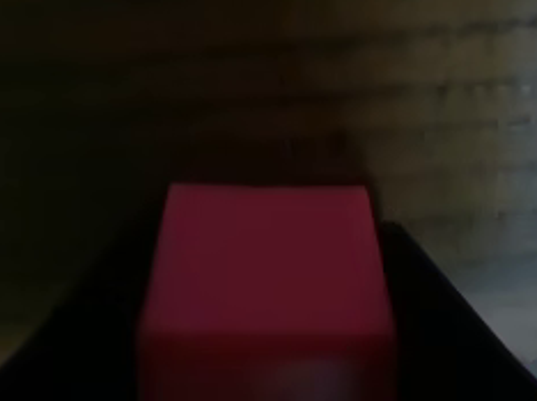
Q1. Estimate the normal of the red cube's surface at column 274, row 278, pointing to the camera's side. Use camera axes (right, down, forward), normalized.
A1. [0.06, -0.78, -0.62]

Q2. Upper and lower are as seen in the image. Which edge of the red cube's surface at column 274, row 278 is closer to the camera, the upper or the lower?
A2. The lower edge

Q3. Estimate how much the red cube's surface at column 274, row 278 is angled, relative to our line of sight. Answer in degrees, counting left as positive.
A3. -6

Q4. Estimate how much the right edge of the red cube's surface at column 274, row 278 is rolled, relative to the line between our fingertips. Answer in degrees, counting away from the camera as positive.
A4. 4

